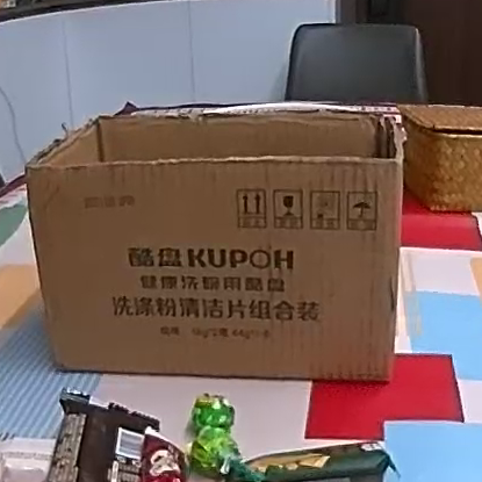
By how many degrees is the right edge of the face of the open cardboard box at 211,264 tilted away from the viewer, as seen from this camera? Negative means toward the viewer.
-12

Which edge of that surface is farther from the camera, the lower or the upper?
Lower.

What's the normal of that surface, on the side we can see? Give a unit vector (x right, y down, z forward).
x=-0.15, y=0.38, z=-0.91

